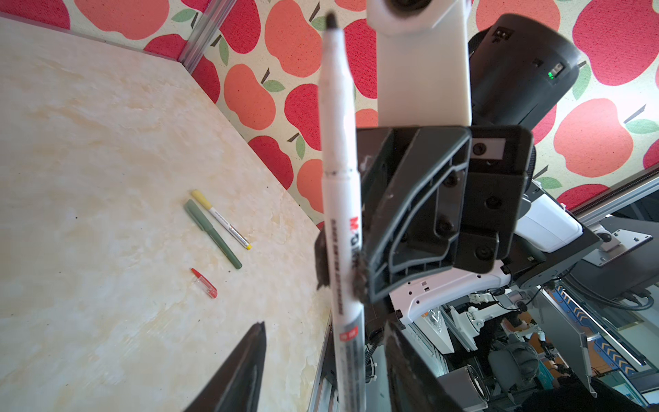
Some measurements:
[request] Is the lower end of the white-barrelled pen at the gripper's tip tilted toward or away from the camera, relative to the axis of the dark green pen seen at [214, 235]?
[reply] away
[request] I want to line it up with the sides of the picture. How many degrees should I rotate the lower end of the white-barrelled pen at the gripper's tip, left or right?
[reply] turn it 3 deg left
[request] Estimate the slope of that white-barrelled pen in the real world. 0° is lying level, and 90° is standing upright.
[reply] 38 deg
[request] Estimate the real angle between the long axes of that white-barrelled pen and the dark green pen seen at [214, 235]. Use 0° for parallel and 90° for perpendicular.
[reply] 36 deg
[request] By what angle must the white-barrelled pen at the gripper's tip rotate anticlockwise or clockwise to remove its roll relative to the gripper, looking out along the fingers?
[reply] turn it 4 deg clockwise
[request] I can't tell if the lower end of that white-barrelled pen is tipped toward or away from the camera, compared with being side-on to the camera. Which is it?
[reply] away
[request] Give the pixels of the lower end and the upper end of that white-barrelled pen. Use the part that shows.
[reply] [351, 411] and [333, 12]
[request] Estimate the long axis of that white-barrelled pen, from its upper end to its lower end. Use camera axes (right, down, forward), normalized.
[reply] (0.06, 0.95, 0.31)
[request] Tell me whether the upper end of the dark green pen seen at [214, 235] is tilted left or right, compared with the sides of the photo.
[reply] left
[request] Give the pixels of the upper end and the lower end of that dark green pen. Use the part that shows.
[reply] [186, 202] and [240, 267]
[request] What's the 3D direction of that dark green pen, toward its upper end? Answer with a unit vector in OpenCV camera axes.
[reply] (-0.63, -0.77, -0.12)
